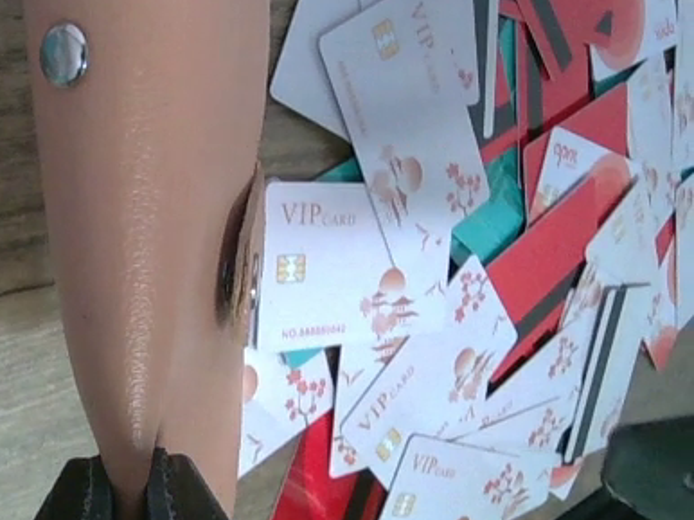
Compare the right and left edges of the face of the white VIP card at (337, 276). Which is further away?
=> Right
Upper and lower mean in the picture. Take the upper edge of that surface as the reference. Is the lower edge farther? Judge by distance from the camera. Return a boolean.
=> True
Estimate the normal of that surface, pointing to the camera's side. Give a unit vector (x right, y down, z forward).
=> x=0.70, y=0.14, z=-0.70
